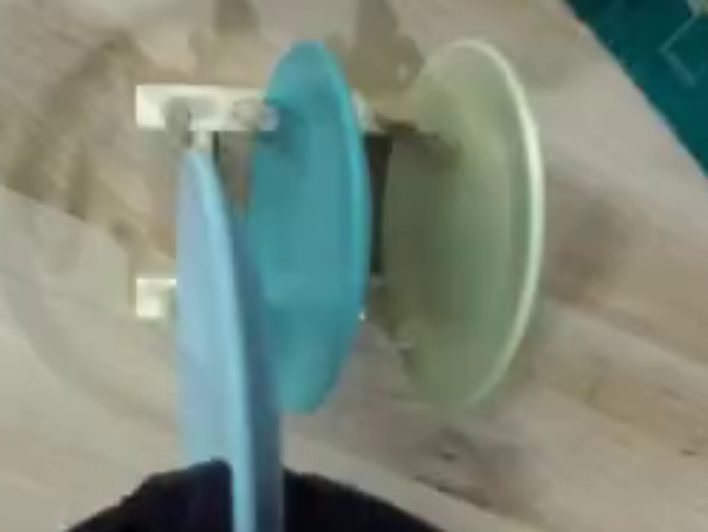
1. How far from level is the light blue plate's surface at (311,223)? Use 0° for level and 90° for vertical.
81°
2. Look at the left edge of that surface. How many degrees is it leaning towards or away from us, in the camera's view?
away by 72°
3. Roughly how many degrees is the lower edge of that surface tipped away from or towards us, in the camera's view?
towards by 4°
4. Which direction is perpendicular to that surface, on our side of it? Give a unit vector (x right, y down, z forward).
x=-0.94, y=-0.01, z=-0.34
